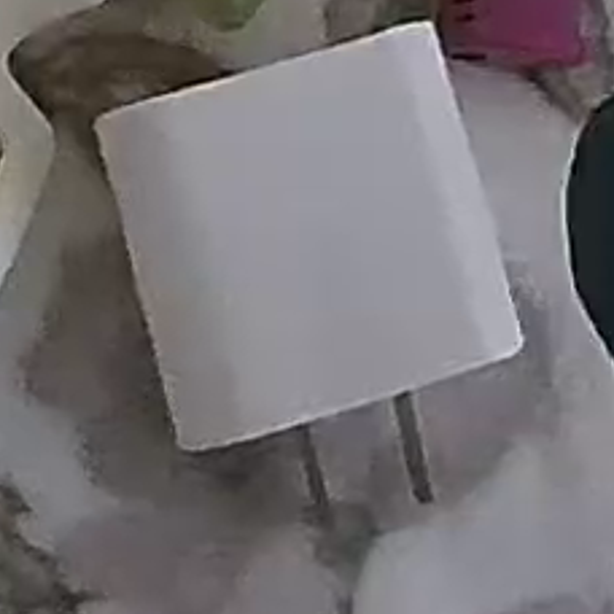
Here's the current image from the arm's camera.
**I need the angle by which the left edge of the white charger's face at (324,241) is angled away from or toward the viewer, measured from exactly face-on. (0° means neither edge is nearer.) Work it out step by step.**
Normal (right, down, forward): (0.11, 0.03, -0.99)
Result: 7 degrees toward

